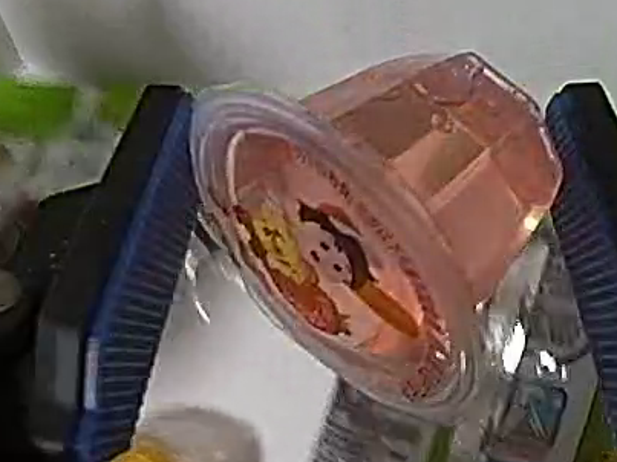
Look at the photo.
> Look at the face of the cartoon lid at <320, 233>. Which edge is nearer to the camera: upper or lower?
Upper
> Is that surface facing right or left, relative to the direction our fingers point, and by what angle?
32 deg left
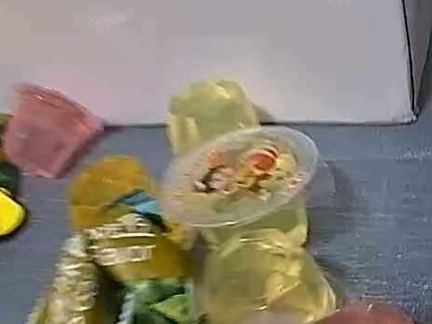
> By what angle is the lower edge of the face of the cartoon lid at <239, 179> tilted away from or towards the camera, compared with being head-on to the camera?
52 deg towards
